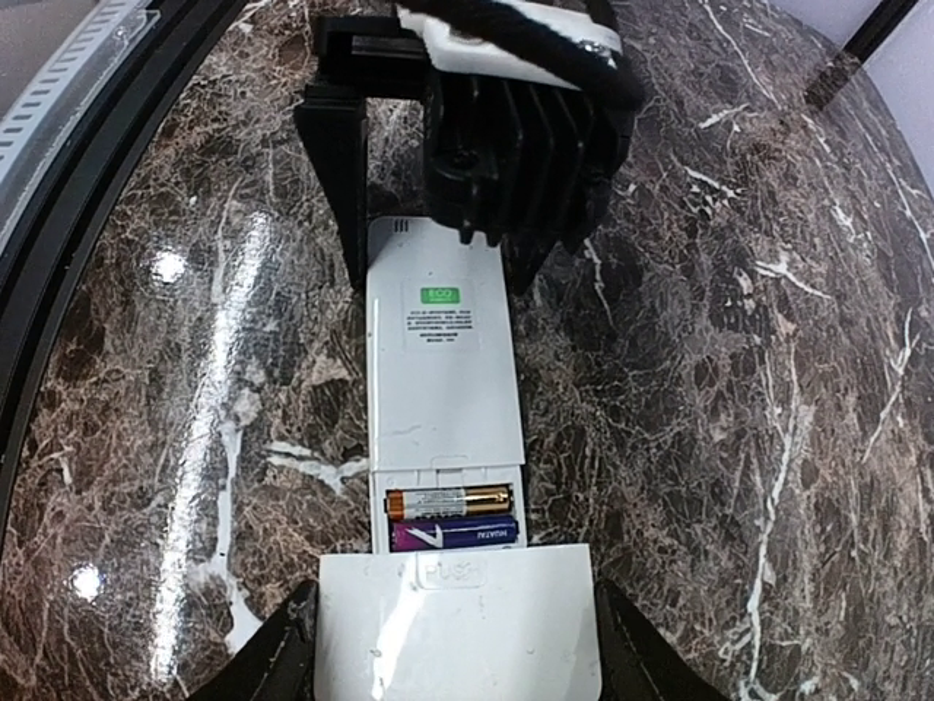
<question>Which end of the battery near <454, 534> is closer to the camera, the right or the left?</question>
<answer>The left end.</answer>
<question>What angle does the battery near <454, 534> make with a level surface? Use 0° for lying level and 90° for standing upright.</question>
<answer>1 degree.</answer>
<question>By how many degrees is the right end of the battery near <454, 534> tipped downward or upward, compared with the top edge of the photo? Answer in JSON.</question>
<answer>{"direction": "up", "degrees": 4}</answer>
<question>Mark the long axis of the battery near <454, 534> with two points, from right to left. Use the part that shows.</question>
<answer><517, 528> and <391, 538></answer>
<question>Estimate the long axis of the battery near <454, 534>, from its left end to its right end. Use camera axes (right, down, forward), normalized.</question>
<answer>x=0.97, y=0.00, z=0.23</answer>
